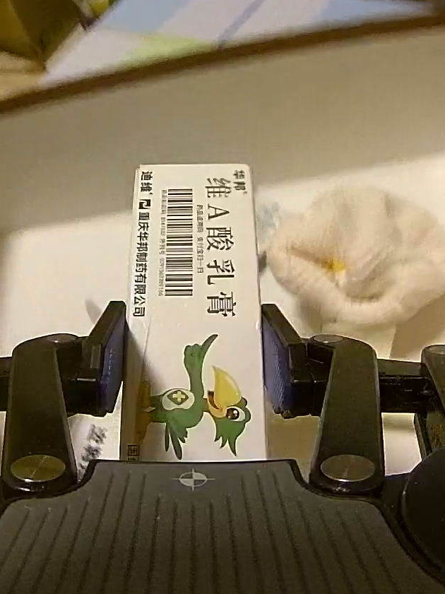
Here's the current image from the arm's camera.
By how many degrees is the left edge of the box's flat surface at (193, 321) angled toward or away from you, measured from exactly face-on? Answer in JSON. {"direction": "away", "degrees": 3}
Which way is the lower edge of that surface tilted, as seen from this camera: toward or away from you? Toward.
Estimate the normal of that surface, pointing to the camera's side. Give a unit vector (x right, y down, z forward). x=0.01, y=-0.42, z=-0.91
